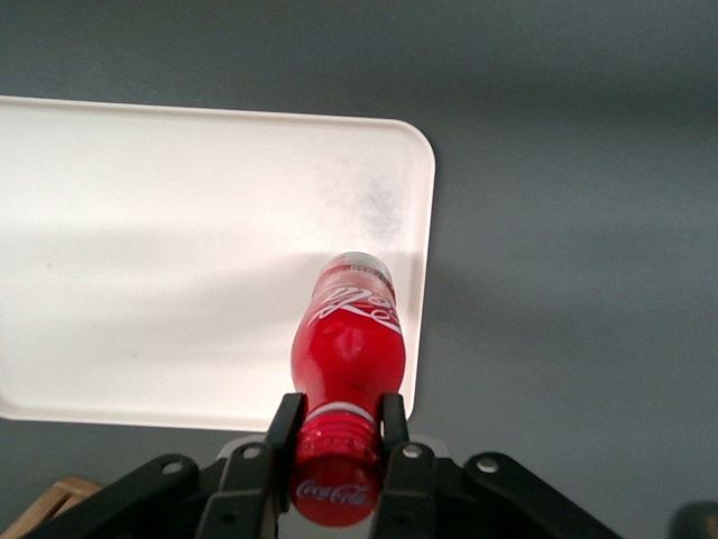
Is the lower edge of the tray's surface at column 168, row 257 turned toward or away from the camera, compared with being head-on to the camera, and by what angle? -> away from the camera by 13 degrees
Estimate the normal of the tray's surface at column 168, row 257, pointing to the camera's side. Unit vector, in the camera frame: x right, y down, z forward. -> [0.01, 0.24, -0.97]
